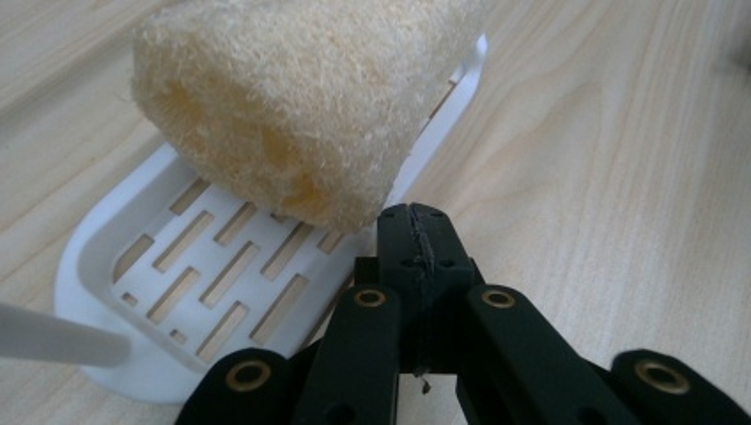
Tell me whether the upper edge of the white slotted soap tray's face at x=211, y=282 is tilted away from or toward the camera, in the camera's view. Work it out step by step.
Normal (right, down, forward): (0.07, -0.40, -0.92)
Result: away
